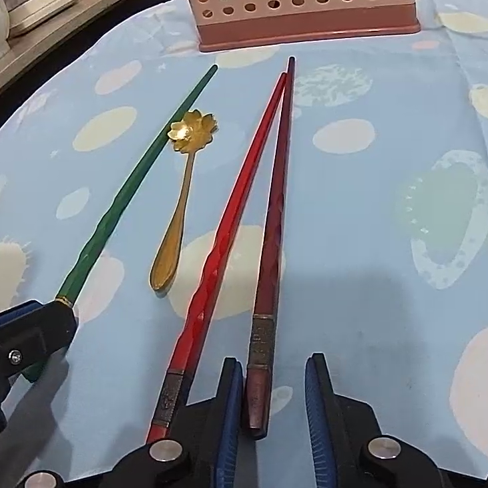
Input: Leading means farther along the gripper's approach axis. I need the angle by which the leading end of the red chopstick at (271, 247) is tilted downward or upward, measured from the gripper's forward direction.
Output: 38° up.
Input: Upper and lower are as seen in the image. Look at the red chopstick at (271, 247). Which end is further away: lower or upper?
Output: Upper.
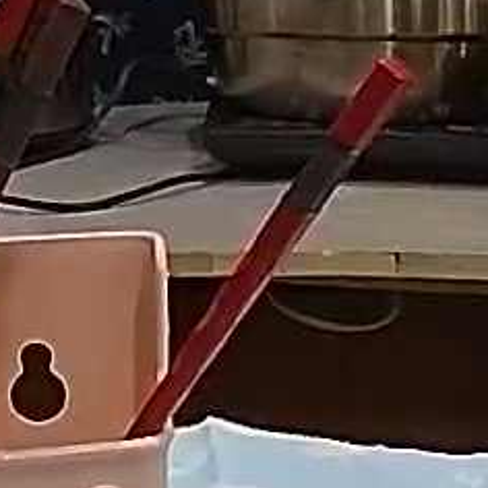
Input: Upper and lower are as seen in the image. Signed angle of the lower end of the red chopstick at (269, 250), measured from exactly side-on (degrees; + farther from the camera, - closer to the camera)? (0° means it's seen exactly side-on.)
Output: 29
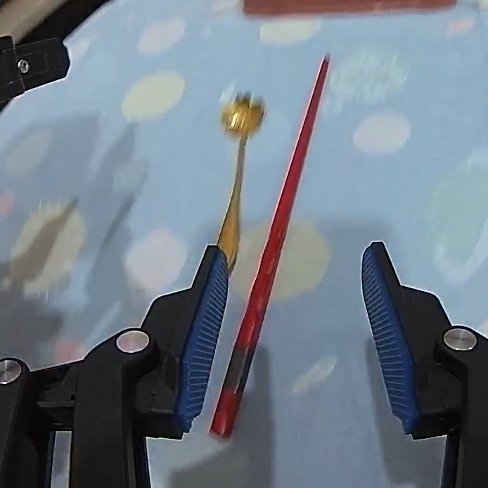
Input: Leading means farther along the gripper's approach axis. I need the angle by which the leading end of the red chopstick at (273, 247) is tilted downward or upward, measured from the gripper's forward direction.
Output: 32° up.
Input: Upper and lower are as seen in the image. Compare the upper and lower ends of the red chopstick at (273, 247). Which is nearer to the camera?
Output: Lower.
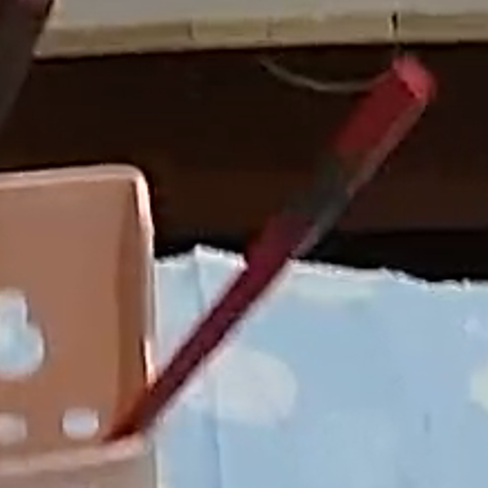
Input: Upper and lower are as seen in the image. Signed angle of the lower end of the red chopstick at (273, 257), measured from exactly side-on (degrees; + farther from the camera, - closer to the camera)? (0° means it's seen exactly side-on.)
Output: 40
